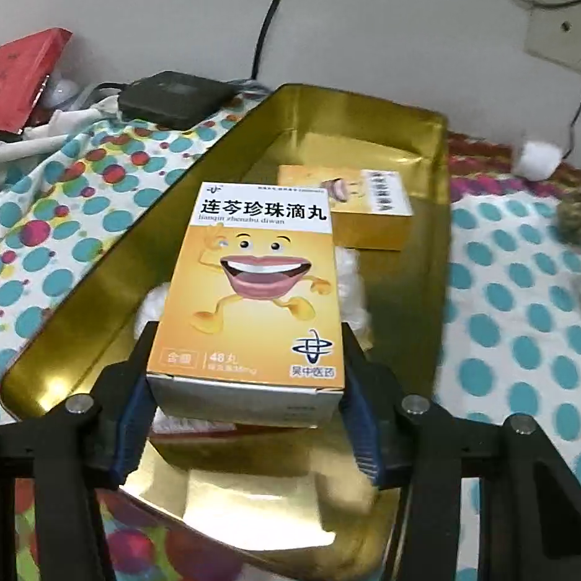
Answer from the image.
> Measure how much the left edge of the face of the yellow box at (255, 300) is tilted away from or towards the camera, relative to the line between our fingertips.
1° towards
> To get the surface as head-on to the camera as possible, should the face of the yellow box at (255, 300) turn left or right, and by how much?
Turn it 4° left
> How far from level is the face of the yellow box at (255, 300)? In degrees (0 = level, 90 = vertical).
4°
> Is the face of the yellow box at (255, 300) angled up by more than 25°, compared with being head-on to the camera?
Yep
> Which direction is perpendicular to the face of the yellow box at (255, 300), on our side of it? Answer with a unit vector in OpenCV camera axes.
(0.12, -0.61, -0.78)
